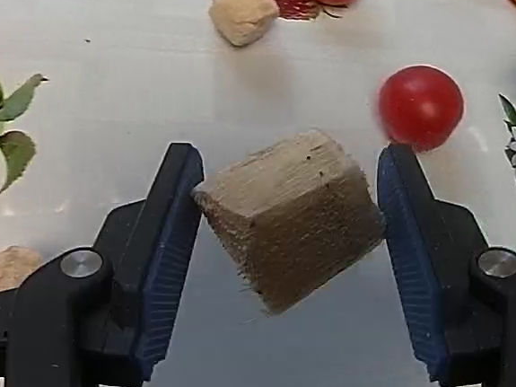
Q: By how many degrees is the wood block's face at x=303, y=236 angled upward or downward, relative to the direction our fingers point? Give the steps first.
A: Normal (right, down, forward): x=0.35, y=0.31, z=-0.88
Fingers: x=0.04, y=-0.55, z=0.83
Result: 14 deg up
